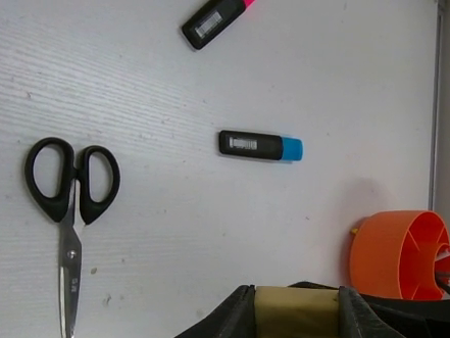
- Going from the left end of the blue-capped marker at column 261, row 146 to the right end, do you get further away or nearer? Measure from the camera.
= Further away.
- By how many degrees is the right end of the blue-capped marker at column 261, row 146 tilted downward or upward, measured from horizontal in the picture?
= 6 deg downward.
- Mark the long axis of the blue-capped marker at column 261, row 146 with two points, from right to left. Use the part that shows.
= column 303, row 151 and column 218, row 142
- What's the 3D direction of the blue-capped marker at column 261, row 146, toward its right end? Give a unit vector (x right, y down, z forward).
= (0.86, 0.03, 0.51)
